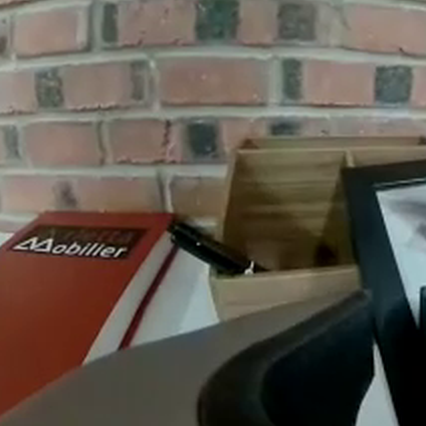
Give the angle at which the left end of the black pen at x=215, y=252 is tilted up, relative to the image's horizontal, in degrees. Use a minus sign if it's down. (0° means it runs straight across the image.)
28

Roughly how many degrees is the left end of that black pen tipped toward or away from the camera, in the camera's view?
Toward the camera by 6°

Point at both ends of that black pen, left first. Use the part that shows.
x=170, y=227 and x=261, y=275

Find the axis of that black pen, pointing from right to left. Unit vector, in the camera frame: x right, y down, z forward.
(-0.86, -0.51, -0.04)

